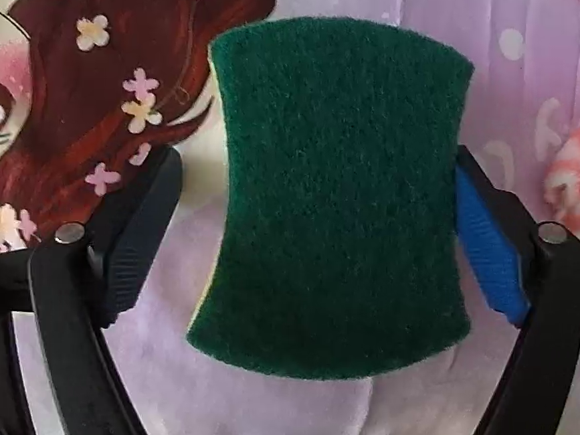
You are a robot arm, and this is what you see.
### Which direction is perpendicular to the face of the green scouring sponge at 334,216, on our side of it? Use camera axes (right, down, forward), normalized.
x=0.11, y=0.08, z=-0.99

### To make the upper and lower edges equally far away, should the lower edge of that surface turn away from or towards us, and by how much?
Turn it 5 degrees towards us

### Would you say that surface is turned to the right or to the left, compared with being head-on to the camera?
Right

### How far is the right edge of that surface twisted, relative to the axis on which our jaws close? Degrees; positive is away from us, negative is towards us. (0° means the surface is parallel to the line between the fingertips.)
8

